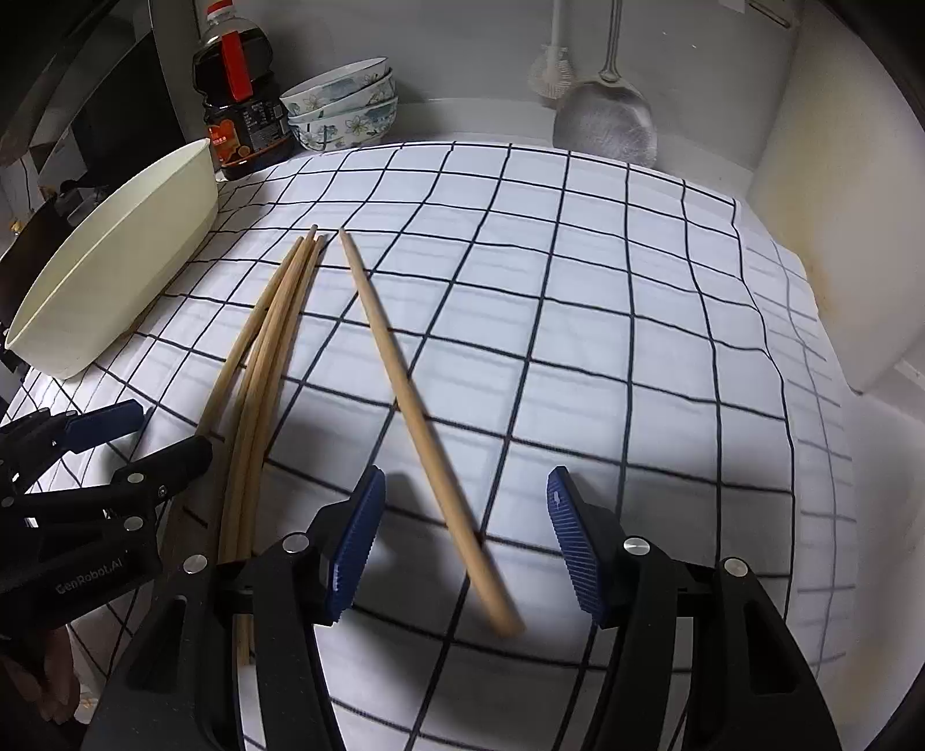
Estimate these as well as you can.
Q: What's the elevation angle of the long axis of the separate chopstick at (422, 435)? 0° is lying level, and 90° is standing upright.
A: 0°
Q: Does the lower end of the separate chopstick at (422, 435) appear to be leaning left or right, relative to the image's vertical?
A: right
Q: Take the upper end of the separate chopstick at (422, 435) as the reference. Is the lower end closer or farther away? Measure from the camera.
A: closer
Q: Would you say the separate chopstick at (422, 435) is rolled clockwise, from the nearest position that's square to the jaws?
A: no
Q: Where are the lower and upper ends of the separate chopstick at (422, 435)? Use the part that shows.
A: (515, 636) and (344, 227)
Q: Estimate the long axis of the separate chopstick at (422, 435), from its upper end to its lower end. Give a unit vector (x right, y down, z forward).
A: [0.40, 0.76, -0.51]
